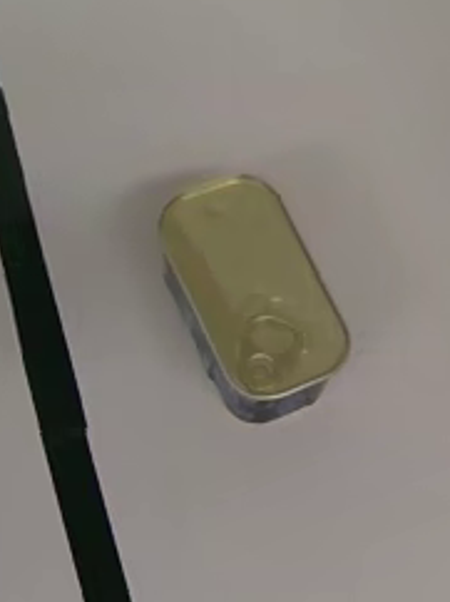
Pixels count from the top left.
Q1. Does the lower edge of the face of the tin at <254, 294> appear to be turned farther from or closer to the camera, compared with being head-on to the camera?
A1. closer

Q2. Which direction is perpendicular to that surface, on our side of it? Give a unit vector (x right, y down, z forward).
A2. (0.04, -0.37, -0.93)

